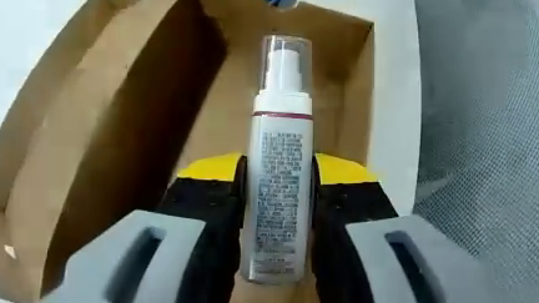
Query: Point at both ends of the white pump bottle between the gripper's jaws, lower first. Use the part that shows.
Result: column 273, row 285 and column 287, row 35
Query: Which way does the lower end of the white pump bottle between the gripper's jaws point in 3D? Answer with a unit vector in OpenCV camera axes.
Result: x=-0.07, y=0.98, z=-0.16
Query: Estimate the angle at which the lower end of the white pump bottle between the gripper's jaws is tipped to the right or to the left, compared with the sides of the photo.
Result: 3° left
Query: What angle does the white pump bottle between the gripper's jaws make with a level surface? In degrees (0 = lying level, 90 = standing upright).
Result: 5°
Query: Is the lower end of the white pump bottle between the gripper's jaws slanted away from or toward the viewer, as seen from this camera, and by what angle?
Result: 9° toward
